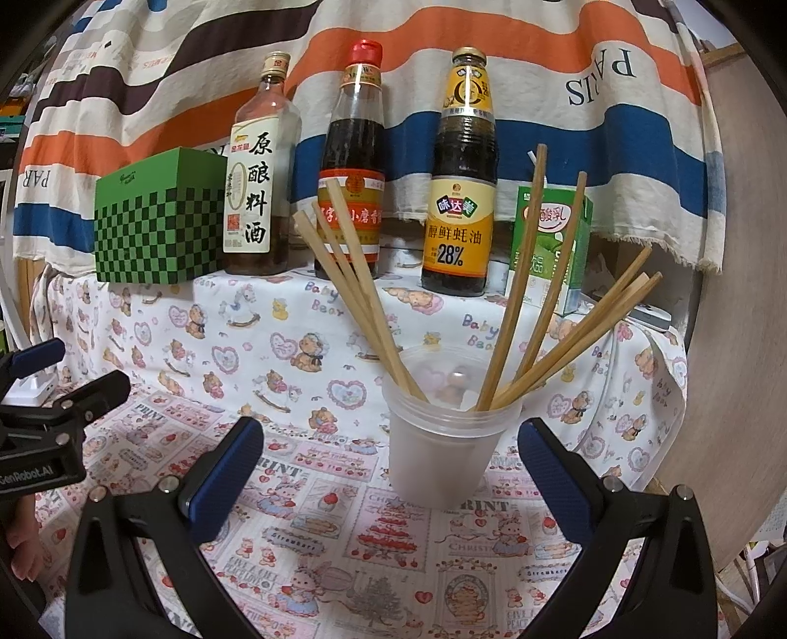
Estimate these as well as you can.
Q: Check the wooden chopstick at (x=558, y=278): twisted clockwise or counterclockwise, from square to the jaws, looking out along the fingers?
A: Clockwise
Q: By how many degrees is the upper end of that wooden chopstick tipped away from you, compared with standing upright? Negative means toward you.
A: -6
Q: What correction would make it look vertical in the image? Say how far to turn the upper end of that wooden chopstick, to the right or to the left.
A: Turn it 17° to the left
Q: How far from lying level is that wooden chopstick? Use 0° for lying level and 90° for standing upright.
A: 80°
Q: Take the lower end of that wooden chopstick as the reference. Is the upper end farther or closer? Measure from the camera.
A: Closer
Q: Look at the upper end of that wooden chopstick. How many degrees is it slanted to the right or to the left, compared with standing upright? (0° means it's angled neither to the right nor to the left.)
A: 8° to the right
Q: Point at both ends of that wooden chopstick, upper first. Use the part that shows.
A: (x=584, y=171) and (x=519, y=381)
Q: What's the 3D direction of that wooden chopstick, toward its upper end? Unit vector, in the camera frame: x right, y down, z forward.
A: x=0.16, y=-0.90, z=-0.41
